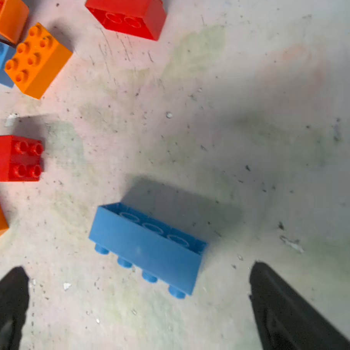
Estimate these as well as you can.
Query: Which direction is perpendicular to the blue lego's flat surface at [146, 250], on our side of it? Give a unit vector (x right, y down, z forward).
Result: [-0.21, -0.02, -0.98]
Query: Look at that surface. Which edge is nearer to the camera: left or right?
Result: right
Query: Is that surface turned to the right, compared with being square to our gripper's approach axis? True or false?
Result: false
